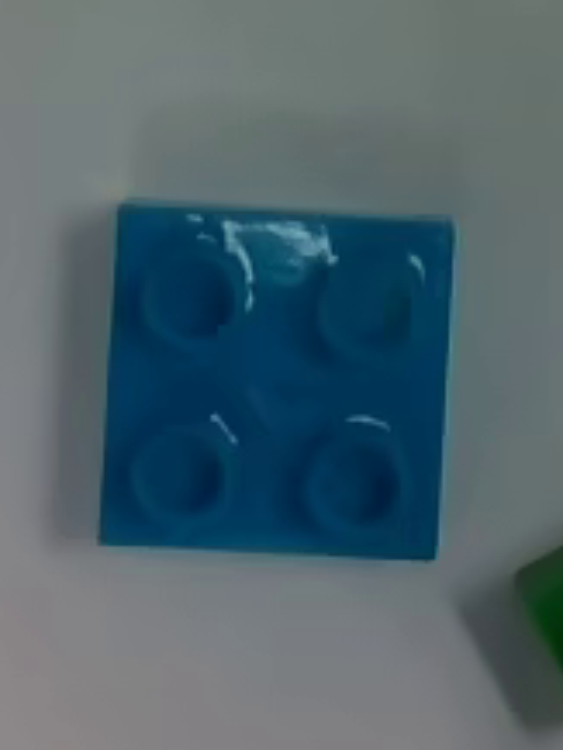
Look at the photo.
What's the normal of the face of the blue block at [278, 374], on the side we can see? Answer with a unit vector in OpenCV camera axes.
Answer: (-0.06, 0.15, -0.99)
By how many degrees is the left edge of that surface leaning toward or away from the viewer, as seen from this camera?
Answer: away by 4 deg
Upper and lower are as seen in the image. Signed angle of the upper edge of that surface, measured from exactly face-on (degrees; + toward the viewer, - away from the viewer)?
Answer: 8
